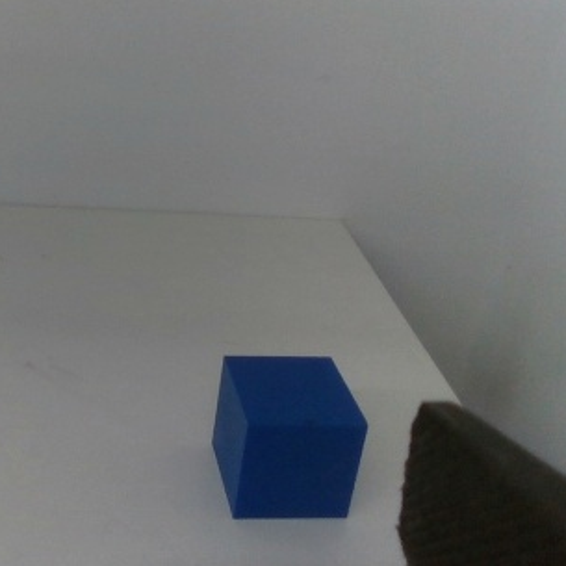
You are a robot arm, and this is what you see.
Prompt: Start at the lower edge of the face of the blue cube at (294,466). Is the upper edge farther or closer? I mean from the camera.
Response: closer

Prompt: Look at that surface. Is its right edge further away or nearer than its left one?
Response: further away

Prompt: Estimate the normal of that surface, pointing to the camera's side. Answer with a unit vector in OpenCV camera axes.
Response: (0.22, 0.53, -0.82)

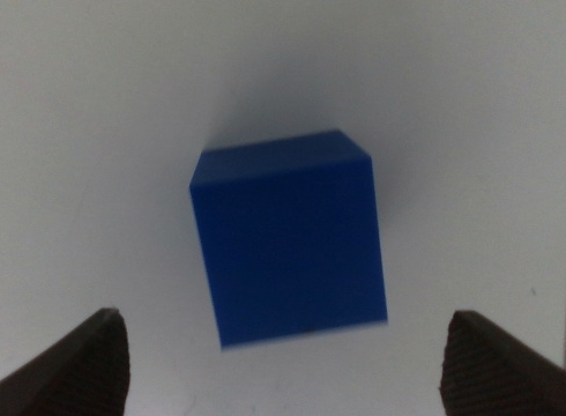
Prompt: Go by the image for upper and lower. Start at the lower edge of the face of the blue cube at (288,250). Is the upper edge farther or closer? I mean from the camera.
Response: closer

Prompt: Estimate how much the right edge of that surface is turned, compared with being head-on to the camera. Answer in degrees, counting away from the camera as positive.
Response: 3

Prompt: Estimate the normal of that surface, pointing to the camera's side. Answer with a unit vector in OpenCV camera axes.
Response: (0.04, 0.25, -0.97)

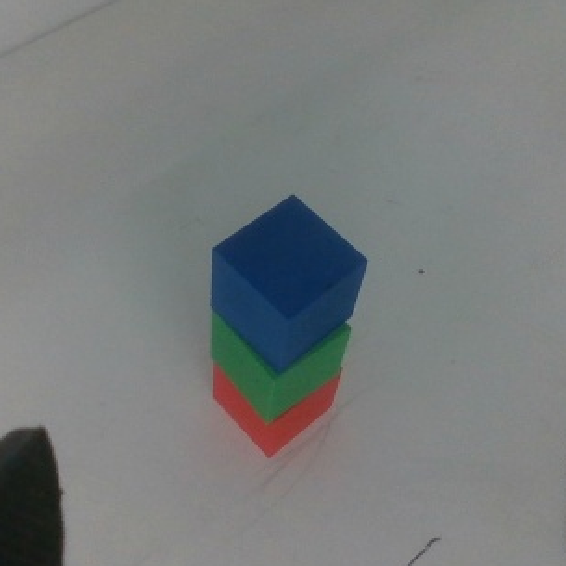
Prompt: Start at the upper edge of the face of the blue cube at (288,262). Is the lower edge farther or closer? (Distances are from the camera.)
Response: closer

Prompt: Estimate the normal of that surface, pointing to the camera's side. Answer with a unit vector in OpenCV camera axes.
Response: (0.04, -0.45, -0.89)

